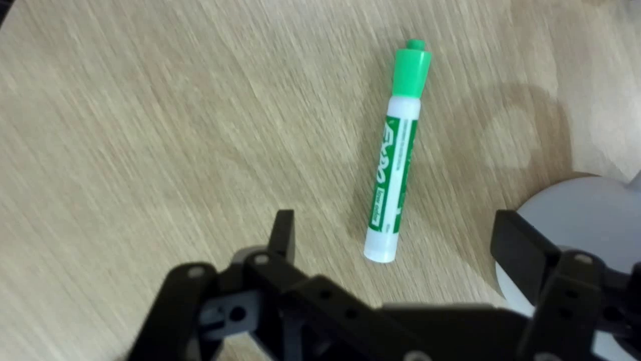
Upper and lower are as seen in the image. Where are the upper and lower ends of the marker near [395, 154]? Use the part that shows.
[415, 39] and [376, 261]

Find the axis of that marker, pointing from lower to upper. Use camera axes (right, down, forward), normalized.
x=0.12, y=-0.97, z=-0.23

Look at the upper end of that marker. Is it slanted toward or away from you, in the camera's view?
Toward

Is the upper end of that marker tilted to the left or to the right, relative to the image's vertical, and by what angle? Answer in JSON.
{"direction": "right", "degrees": 10}

